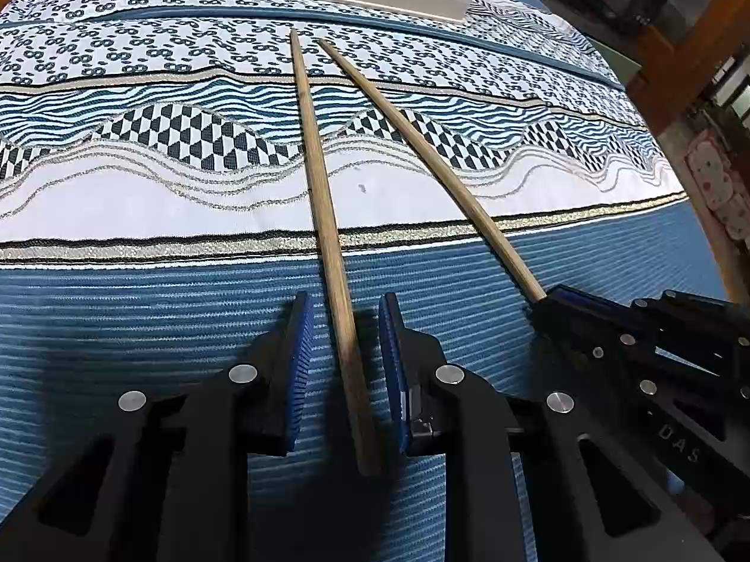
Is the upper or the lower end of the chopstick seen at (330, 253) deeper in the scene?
the upper end
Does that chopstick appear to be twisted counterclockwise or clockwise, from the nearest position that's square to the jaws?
counterclockwise
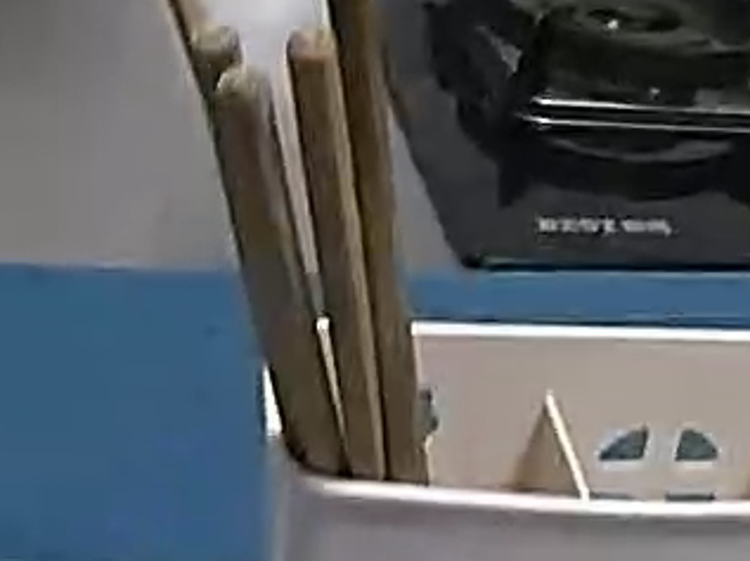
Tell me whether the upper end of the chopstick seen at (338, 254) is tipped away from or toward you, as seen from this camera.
toward me
